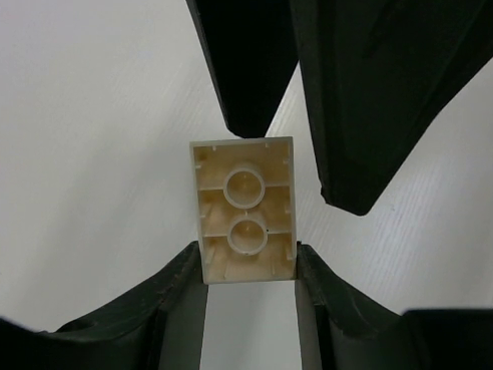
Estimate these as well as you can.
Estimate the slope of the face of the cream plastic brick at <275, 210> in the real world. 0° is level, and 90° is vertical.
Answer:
25°
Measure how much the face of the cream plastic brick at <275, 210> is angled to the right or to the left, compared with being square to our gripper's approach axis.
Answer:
2° left
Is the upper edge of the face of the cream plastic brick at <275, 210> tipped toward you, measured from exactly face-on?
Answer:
yes
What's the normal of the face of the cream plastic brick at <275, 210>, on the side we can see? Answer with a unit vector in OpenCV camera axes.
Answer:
x=-0.08, y=0.18, z=-0.98
